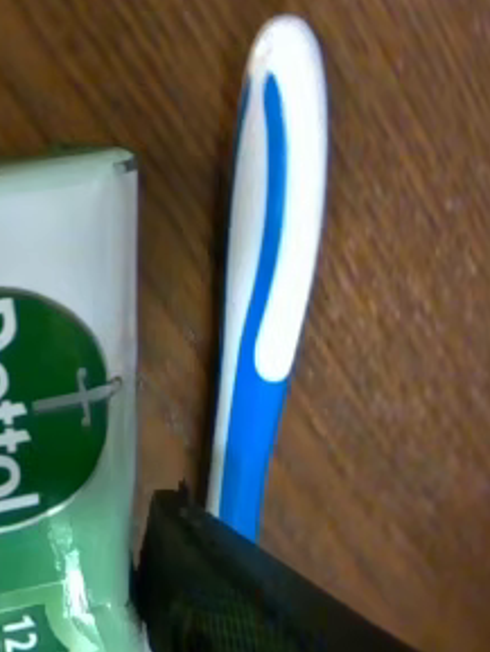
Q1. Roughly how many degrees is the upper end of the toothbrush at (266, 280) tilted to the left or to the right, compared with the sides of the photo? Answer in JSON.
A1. {"direction": "right", "degrees": 7}

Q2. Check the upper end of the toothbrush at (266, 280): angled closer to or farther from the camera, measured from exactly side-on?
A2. closer

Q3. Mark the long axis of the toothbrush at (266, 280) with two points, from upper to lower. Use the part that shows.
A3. (297, 16) and (233, 536)

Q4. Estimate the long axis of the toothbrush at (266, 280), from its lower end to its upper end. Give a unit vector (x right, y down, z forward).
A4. x=0.12, y=-0.96, z=-0.27

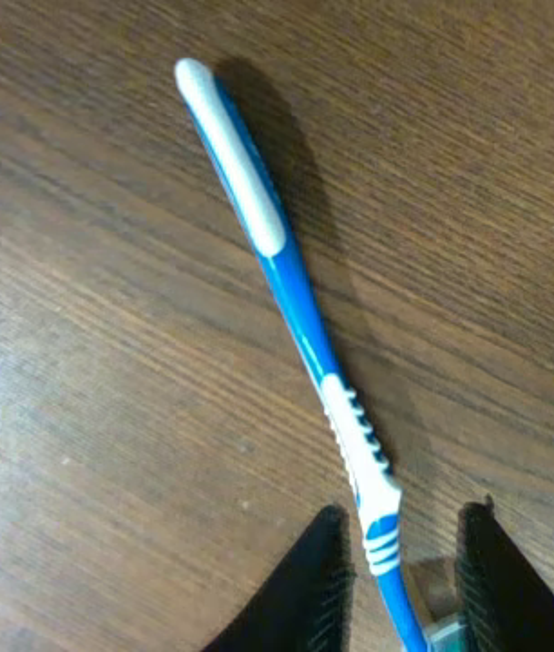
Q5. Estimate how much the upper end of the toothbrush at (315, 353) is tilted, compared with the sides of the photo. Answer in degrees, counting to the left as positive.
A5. 21

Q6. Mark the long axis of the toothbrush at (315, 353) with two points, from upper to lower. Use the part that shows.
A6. (200, 53) and (431, 647)

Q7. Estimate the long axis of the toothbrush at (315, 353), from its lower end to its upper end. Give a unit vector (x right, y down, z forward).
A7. x=-0.36, y=-0.93, z=-0.01

